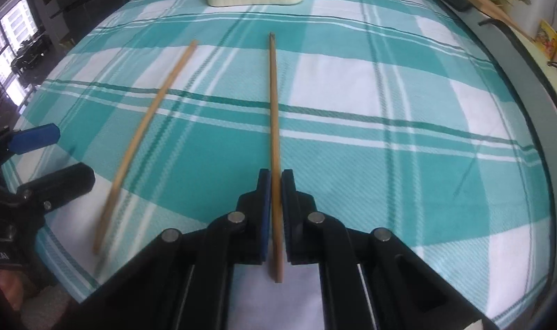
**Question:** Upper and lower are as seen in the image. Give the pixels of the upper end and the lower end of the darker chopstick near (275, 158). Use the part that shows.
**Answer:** (272, 32) and (278, 282)

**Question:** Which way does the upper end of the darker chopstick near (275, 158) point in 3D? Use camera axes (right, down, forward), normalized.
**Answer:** x=-0.03, y=-0.89, z=0.45

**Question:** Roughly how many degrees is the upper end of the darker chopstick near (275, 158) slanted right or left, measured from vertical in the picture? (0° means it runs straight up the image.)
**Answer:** left by 2°

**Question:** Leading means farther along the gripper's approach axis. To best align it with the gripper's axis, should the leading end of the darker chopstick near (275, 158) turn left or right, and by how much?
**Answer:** turn it right by 2°

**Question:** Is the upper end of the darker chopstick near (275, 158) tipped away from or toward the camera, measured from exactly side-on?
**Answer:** away

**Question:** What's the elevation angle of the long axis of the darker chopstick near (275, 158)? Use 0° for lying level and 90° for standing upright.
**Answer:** 1°

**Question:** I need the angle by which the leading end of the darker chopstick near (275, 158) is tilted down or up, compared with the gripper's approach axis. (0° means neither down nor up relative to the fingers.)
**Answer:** up by 36°

